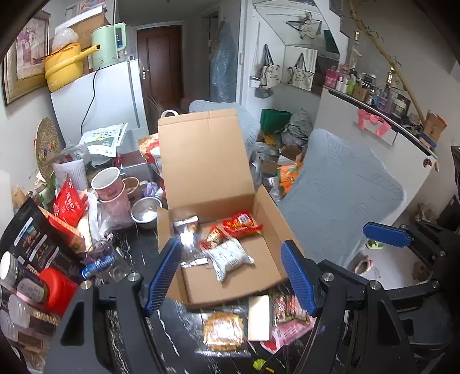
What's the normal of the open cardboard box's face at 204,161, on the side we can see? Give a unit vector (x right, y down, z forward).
(0.22, -0.11, -0.97)
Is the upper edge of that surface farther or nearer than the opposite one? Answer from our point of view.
farther
